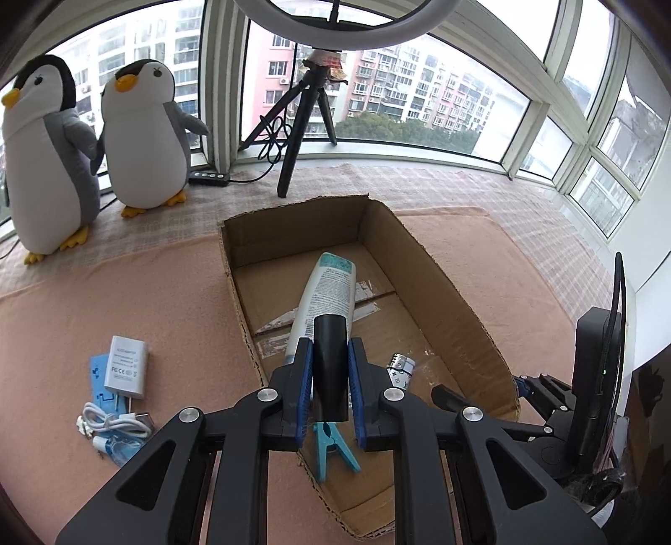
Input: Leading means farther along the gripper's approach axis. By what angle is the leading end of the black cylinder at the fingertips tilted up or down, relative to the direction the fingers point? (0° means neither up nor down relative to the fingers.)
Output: up by 51 deg
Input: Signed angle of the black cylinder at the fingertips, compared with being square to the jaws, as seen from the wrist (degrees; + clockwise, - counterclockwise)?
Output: -3
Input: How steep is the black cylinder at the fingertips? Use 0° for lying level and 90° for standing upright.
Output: 15 deg
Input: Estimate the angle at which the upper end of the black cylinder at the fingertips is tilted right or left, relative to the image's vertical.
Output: left by 2 deg
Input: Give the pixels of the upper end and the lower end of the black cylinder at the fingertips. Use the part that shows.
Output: (329, 314) and (333, 422)
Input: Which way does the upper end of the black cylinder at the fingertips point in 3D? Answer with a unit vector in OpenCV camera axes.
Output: [-0.04, -0.90, 0.43]
